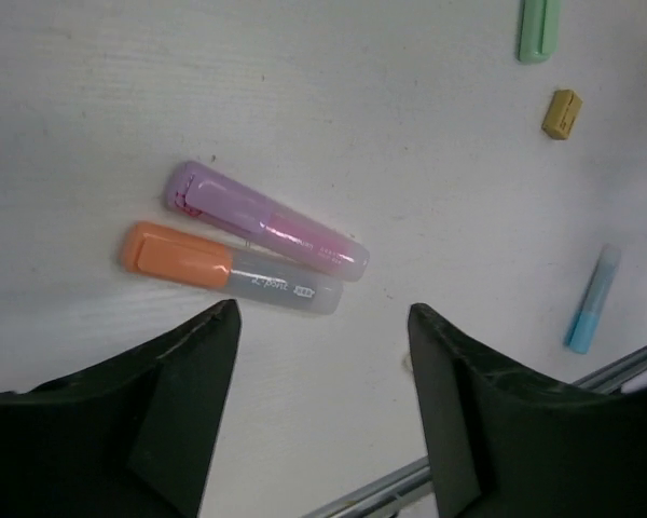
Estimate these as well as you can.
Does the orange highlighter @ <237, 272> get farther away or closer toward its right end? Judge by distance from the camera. Farther away.
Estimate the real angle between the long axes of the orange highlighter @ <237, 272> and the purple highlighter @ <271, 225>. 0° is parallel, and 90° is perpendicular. 5 deg.
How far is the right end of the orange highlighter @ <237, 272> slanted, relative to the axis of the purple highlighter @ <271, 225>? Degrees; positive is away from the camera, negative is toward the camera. 0
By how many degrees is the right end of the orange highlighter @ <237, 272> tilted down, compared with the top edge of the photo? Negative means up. 15
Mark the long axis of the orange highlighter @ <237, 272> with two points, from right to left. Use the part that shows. <340, 299> and <124, 243>
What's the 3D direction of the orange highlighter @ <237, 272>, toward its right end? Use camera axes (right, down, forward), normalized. (0.73, 0.24, 0.64)
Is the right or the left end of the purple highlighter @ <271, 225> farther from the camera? Right.
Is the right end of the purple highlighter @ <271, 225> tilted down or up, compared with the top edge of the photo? Down.
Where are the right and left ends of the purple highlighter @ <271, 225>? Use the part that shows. <364, 270> and <171, 176>
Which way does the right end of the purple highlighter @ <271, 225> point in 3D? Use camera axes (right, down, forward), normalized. (0.71, 0.33, 0.63)
